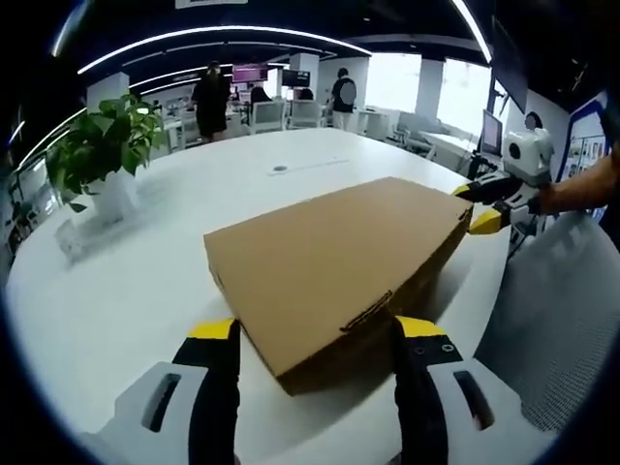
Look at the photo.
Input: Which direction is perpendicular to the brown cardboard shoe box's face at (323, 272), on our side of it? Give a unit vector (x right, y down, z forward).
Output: [-0.07, -0.83, -0.56]
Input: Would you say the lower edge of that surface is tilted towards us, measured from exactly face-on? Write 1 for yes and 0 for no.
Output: 1
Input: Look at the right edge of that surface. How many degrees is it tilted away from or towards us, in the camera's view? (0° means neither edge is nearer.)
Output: 2° towards
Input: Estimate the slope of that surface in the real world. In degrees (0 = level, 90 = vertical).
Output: 7°
